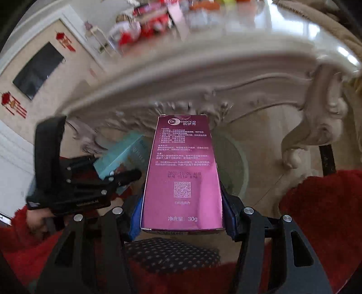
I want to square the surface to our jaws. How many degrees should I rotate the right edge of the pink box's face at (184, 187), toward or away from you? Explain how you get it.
Normal (right, down, forward): [-0.03, -0.63, -0.78]
Line between the fingertips: [1.00, 0.00, -0.01]
Result: Turn it 1° away from me
